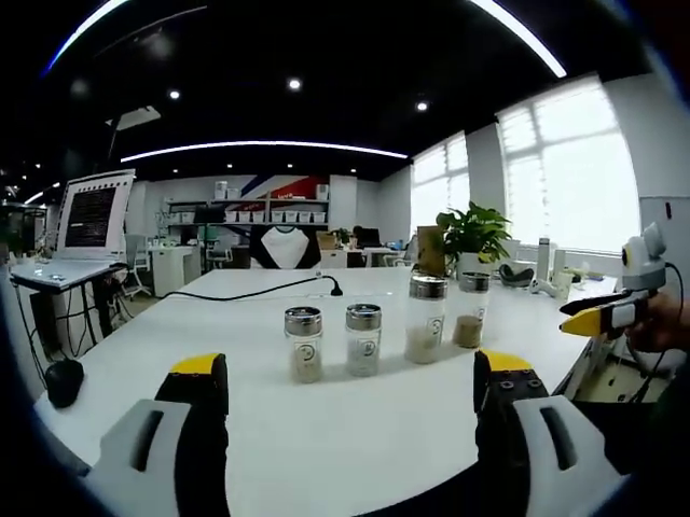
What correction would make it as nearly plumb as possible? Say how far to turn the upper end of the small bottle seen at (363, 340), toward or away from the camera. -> turn it 3° toward the camera
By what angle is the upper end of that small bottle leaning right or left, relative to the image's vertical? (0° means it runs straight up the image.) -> 0°
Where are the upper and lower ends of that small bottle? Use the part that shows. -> (363, 304) and (362, 376)
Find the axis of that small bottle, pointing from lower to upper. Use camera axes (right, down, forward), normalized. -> (-0.01, -1.00, -0.04)
